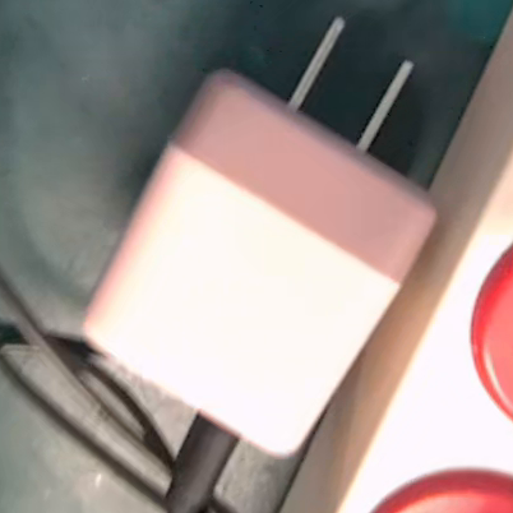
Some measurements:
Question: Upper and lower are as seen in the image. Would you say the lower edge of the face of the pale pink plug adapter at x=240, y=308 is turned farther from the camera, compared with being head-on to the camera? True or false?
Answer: true

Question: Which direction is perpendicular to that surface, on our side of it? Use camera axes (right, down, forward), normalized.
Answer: x=0.00, y=0.32, z=-0.95

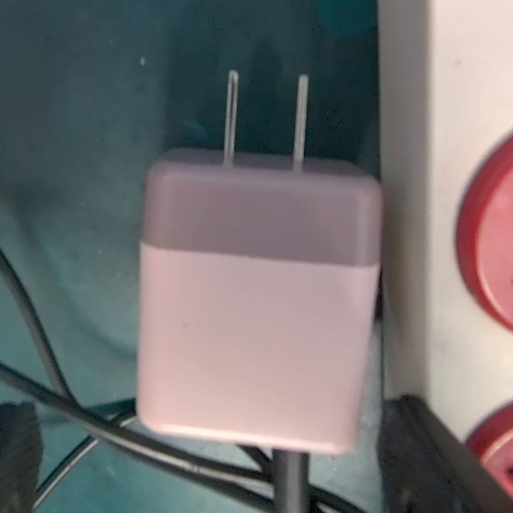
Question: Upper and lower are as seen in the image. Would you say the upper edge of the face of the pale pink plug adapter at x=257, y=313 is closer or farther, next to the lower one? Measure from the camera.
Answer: closer

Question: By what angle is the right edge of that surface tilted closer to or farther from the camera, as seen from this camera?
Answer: farther by 2°

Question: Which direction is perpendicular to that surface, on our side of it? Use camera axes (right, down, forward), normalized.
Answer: x=0.04, y=0.31, z=-0.95

